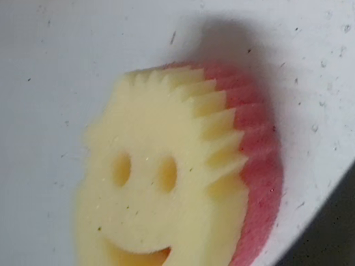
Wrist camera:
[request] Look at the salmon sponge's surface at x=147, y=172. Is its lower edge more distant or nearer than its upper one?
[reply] more distant
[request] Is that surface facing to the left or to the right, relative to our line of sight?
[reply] left
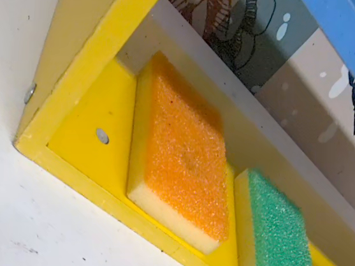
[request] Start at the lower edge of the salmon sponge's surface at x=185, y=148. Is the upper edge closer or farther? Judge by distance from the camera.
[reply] farther
